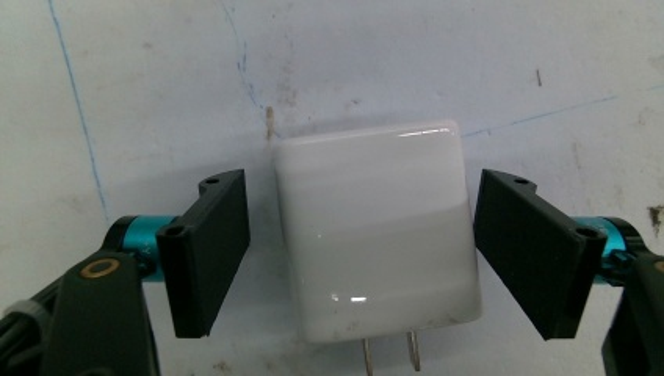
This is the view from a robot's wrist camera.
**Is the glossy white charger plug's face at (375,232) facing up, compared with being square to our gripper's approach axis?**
Yes.

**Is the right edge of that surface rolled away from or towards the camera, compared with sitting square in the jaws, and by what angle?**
Away from the camera by 1°.

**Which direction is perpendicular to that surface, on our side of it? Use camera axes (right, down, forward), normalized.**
x=0.01, y=-0.03, z=-1.00

